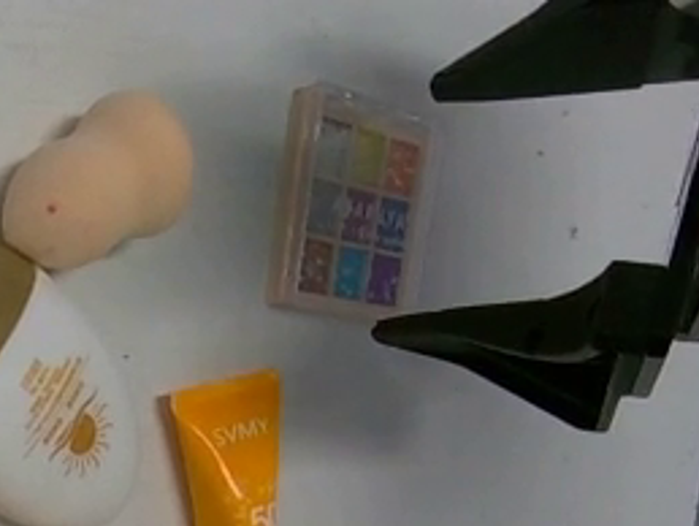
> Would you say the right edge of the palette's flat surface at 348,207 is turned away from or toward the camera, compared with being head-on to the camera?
away
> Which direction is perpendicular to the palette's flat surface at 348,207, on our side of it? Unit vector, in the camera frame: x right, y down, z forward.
x=0.79, y=-0.02, z=-0.61
